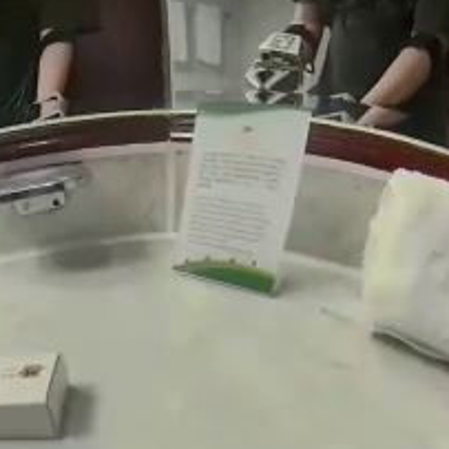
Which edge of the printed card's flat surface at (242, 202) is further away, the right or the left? the left edge
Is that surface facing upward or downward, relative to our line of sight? upward
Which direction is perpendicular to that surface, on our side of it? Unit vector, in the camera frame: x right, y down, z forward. [-0.32, -0.10, -0.94]
